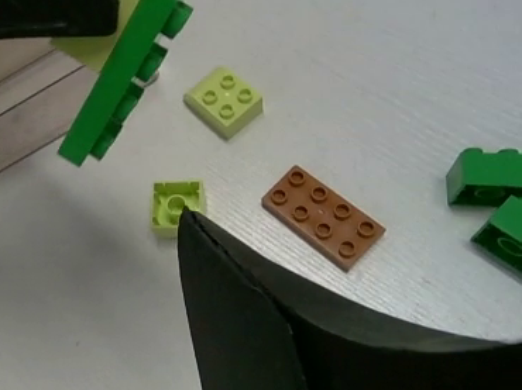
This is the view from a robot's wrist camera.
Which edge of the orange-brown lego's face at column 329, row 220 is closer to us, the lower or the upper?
Lower
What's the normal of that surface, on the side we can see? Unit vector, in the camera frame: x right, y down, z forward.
x=-0.05, y=-0.35, z=-0.94
